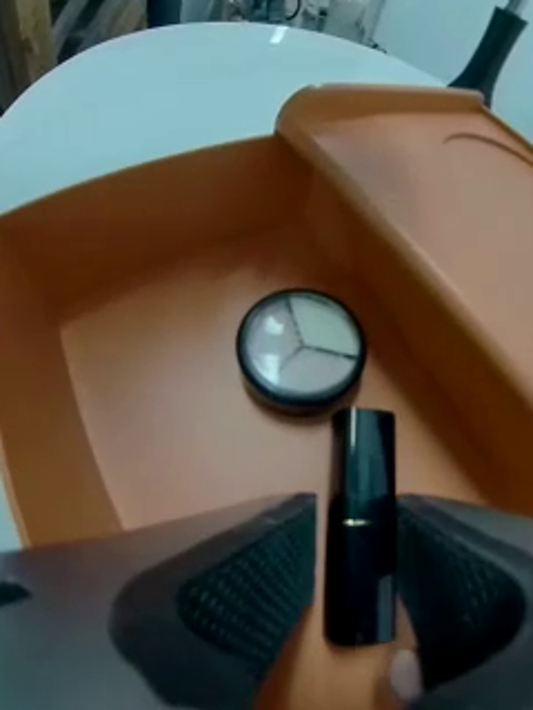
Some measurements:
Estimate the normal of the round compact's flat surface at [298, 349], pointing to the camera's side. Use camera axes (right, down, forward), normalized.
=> (0.01, -0.38, -0.92)
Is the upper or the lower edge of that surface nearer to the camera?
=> Lower.
